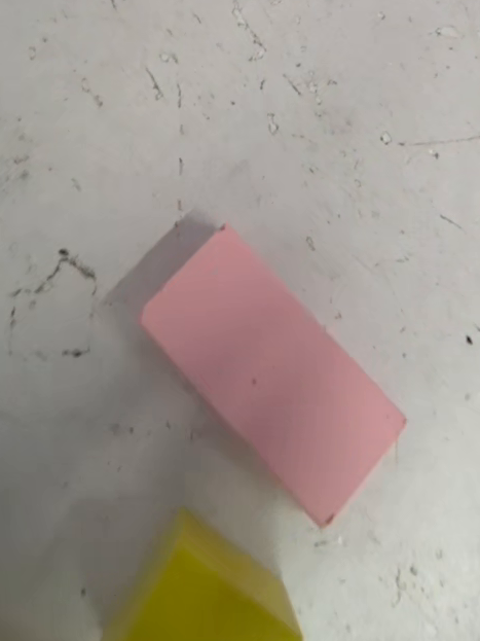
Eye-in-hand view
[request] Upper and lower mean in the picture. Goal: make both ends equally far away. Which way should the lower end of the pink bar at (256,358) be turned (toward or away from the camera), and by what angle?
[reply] Turn it 6 deg toward the camera.
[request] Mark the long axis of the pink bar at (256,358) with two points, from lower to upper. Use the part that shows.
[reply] (365,482) and (155,245)
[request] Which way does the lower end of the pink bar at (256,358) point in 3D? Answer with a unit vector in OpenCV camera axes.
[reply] [0.70, 0.71, 0.05]
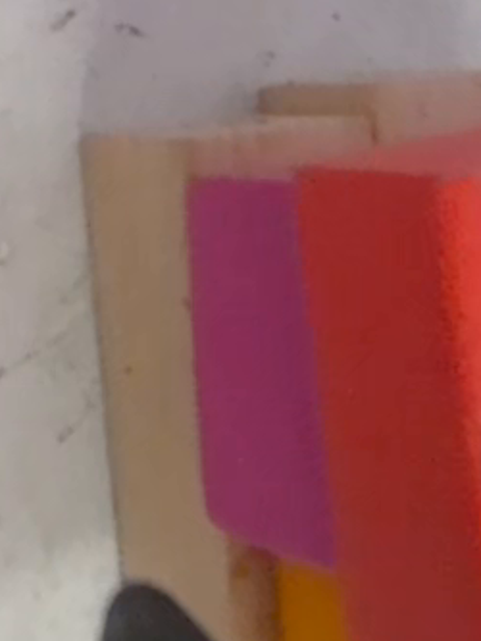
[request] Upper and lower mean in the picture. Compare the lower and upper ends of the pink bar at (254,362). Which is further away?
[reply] The lower end.
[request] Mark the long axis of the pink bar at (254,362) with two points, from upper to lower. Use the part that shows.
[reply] (234,176) and (276,564)
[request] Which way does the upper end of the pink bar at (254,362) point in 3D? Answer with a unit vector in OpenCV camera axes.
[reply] [-0.06, -0.99, -0.14]
